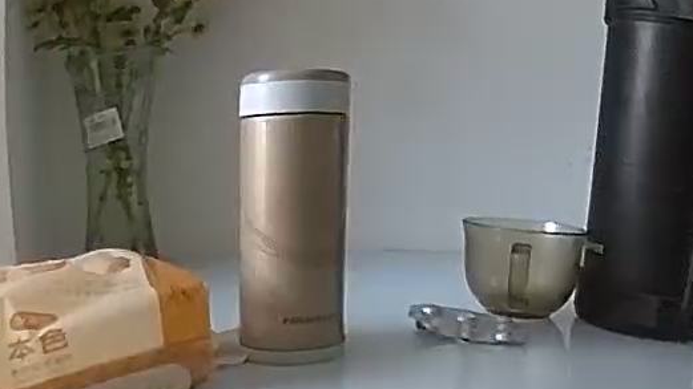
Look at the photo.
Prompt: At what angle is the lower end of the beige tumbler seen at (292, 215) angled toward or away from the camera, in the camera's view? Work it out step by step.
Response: Ends: lower (290, 363); upper (297, 69)
Axis, upper to lower (right, down, forward): (-0.02, 1.00, 0.04)
Result: away by 4°

